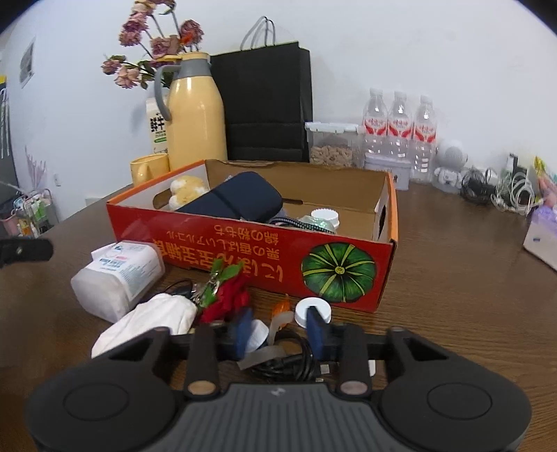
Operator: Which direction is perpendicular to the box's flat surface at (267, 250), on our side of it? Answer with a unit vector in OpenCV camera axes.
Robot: [-0.36, 0.45, -0.82]
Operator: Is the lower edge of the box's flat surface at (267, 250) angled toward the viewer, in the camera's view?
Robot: no
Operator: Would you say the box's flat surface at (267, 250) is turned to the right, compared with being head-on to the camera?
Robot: no
